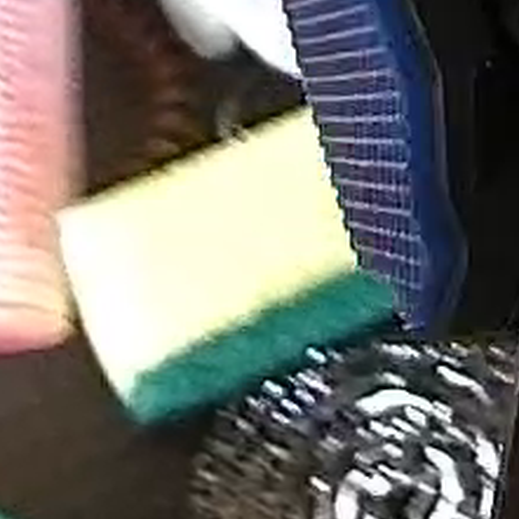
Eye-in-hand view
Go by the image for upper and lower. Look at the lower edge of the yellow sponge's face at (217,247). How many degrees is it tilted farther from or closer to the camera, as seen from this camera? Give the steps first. Normal (right, down, forward): (0.10, -0.19, -0.98)
Result: 12 deg closer
